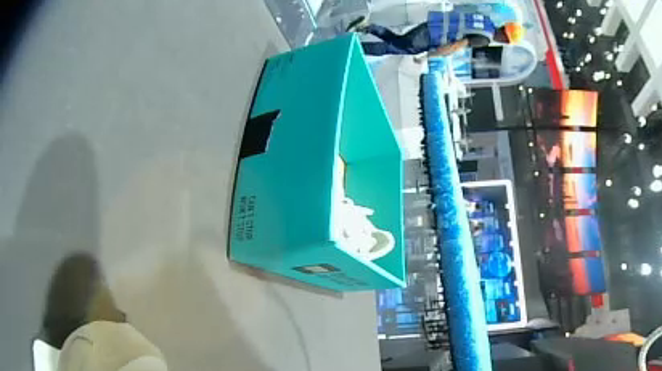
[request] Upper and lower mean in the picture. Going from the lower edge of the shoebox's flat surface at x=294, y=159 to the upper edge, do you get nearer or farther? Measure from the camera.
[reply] Farther.
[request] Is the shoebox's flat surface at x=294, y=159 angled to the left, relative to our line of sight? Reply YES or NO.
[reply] YES
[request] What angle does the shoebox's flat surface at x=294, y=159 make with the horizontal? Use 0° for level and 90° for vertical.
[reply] 89°.
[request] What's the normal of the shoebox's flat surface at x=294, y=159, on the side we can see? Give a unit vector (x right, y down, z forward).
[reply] x=-0.41, y=-0.37, z=-0.83
